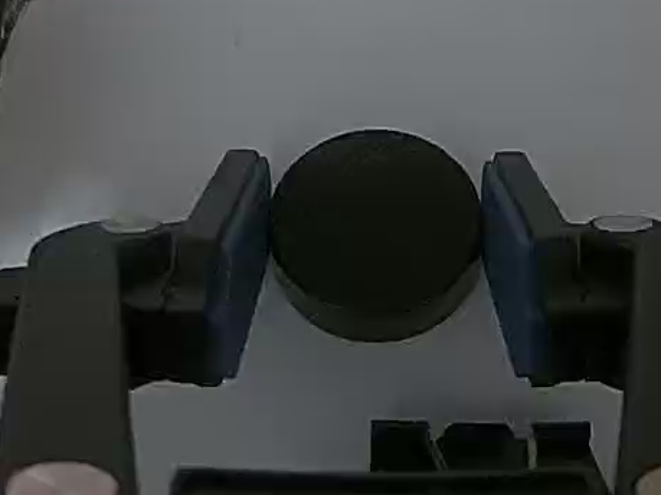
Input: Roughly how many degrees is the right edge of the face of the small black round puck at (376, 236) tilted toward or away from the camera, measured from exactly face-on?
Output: Toward the camera by 4°.
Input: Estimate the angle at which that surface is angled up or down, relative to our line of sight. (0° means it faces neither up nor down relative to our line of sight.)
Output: Up by 22°.
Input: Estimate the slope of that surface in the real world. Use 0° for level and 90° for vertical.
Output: 6°.
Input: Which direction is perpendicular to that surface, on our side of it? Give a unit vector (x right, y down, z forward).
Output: x=-0.10, y=-0.37, z=-0.92
